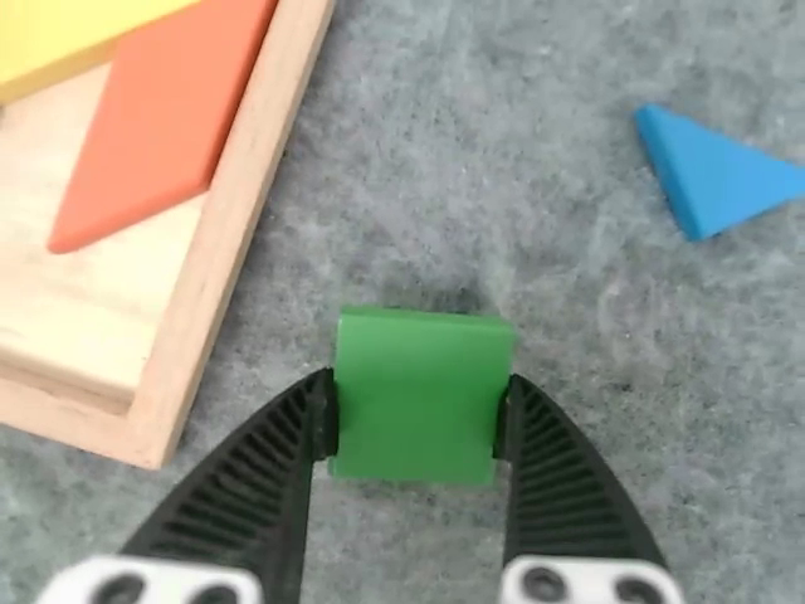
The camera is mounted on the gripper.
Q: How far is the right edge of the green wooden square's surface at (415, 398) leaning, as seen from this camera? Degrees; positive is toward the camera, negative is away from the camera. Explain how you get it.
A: Normal (right, down, forward): x=0.00, y=0.18, z=-0.98
Result: -1
